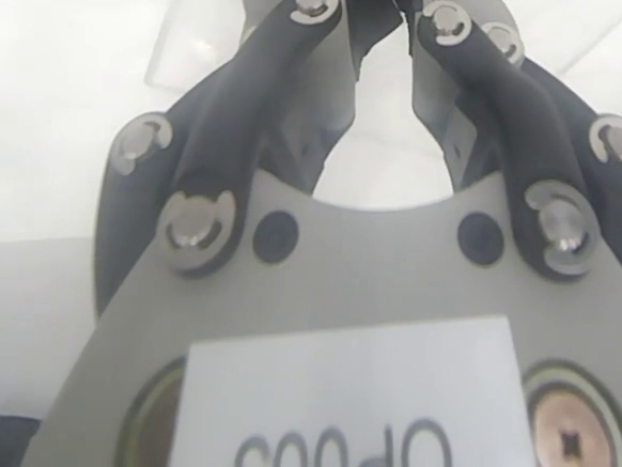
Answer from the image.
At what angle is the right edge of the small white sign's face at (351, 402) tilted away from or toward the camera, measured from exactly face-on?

2° toward

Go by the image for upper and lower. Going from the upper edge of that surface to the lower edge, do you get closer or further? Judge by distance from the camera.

Closer

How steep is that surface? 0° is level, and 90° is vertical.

85°

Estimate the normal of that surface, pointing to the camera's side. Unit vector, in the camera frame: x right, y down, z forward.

[-0.09, -0.44, -0.89]

